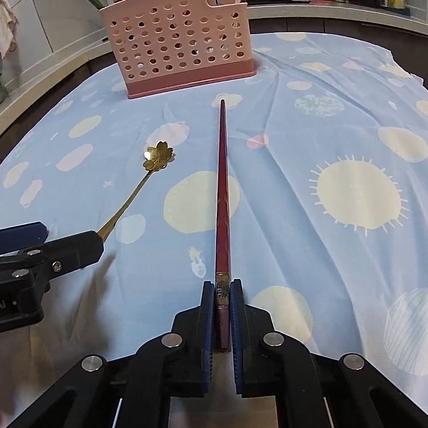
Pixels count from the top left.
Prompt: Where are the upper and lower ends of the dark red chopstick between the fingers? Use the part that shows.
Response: <222, 99> and <223, 351>

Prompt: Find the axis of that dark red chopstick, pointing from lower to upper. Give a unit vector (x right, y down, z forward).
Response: [0.02, -0.75, 0.66]

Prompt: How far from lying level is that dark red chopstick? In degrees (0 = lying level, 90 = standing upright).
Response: 1°

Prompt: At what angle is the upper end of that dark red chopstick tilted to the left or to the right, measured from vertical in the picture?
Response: 0°

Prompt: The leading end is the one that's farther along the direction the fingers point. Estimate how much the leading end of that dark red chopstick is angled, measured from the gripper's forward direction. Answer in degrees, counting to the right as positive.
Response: 0

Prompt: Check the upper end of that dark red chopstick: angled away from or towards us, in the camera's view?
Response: away from us

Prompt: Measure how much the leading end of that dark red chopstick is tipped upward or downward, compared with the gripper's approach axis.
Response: 36° upward

